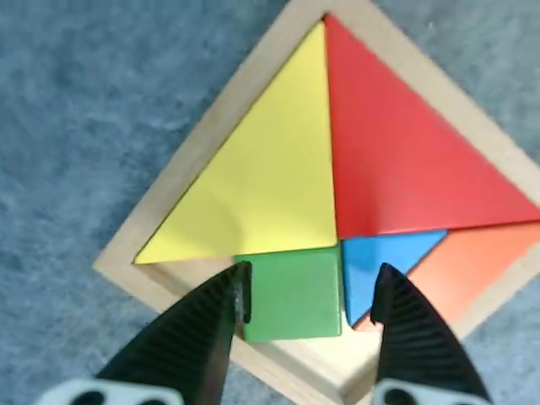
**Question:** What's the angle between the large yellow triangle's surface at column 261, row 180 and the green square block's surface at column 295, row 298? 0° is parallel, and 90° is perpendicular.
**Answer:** 3 deg

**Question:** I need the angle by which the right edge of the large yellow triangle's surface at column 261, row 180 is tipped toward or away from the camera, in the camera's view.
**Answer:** 4 deg toward

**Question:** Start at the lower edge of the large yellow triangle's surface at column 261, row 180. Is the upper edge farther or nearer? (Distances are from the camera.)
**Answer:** nearer

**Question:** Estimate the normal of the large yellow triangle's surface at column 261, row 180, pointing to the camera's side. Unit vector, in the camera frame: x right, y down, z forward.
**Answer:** (-0.05, 0.30, -0.95)

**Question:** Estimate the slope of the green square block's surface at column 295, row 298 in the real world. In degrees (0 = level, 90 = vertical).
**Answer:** 4 deg

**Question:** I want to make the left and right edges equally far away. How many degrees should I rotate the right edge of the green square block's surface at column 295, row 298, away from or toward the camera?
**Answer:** turn it 2 deg away from the camera

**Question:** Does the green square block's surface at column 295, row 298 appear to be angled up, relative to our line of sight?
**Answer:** nope

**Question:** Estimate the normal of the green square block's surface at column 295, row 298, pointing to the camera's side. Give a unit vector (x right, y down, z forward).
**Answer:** (-0.09, 0.26, -0.96)

